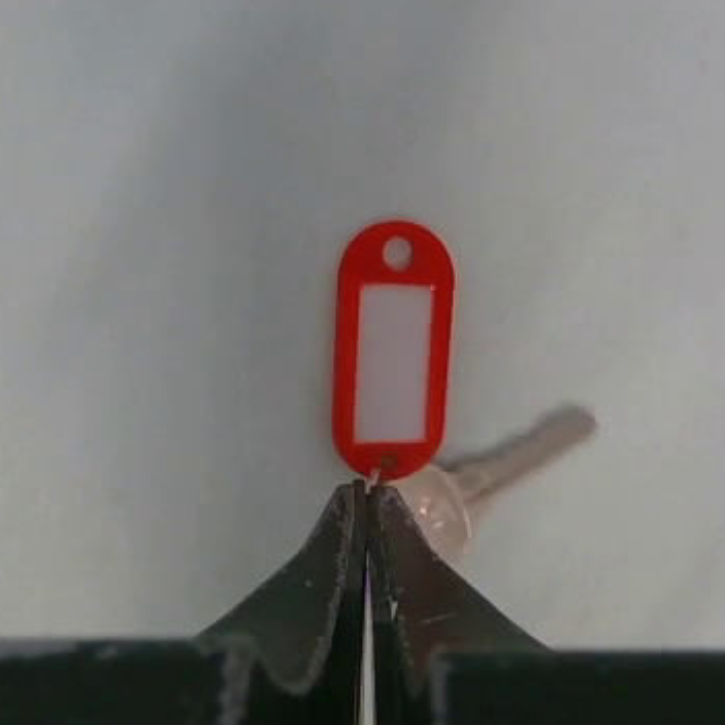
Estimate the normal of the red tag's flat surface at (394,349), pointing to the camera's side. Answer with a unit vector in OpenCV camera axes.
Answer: x=0.24, y=0.18, z=-0.95
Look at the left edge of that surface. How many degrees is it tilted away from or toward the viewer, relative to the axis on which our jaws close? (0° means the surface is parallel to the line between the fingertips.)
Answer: Toward by 15 degrees
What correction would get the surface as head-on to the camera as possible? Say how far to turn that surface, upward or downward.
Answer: Turn it up by 10 degrees
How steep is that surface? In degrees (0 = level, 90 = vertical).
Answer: 1 degree
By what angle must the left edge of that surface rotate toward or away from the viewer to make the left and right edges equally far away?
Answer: Turn it away from the viewer by 16 degrees
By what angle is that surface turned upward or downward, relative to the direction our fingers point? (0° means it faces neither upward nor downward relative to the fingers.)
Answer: Up by 37 degrees
